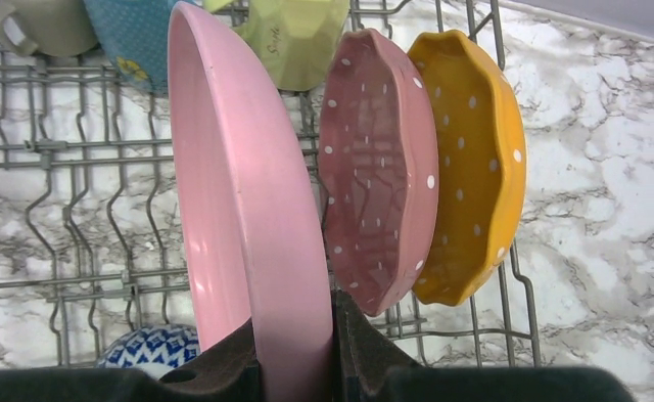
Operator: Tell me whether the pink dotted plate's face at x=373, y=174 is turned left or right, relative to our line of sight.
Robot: Left
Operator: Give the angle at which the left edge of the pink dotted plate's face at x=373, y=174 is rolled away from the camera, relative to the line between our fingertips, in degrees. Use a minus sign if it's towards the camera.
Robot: 76
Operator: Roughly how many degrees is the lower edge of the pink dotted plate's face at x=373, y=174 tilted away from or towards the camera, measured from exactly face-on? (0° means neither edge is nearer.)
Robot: 1° away
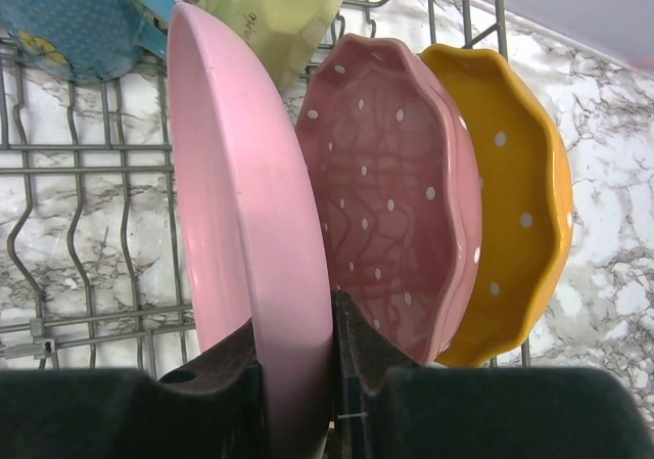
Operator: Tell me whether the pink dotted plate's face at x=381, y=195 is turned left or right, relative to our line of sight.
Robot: Left
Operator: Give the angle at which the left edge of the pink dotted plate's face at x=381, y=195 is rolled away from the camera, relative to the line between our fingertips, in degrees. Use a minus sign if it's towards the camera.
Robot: 67
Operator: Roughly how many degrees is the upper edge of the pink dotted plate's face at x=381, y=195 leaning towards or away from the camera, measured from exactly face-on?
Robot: 3° towards
